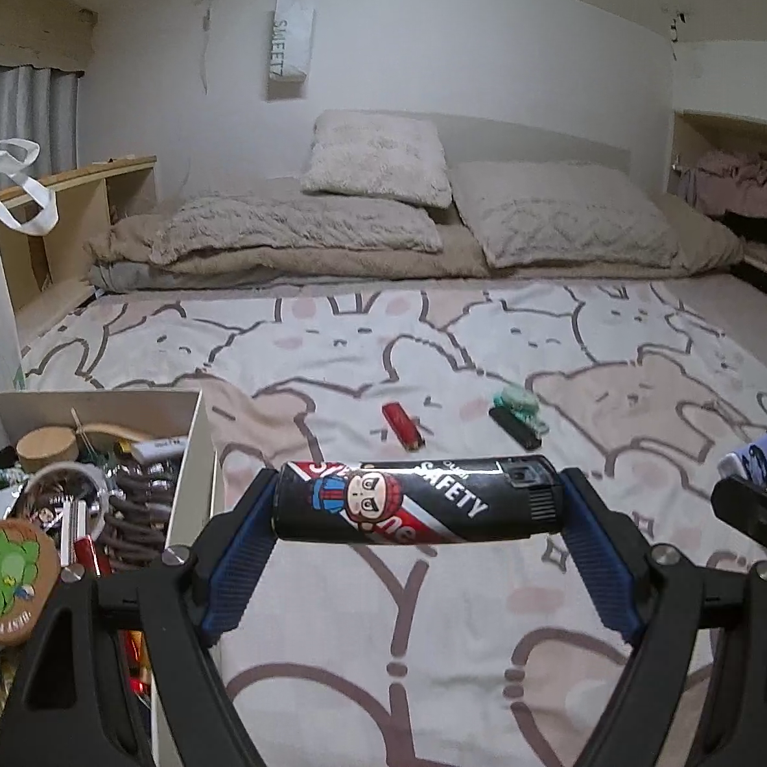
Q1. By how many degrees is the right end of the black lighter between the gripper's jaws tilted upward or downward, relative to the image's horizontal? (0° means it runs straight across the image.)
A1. Up by 3°.

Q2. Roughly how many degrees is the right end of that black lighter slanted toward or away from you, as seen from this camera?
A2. 0°.

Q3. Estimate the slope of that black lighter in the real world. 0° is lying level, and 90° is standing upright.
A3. 3°.

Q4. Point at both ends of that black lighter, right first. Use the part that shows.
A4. 565,490 and 267,505

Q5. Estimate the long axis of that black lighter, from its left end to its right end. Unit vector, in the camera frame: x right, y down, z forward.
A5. [1.00, -0.05, -0.06]

